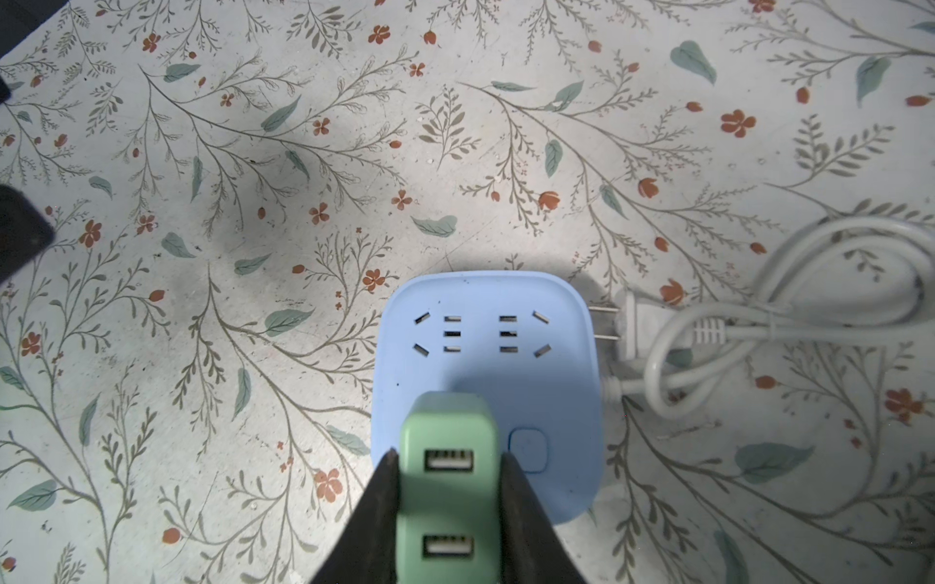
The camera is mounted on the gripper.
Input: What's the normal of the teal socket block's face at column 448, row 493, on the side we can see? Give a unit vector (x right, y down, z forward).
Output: (0.02, -0.15, -0.99)
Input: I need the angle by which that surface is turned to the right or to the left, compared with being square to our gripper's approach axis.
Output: To the left by 3°
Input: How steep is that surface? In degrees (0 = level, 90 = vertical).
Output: 9°
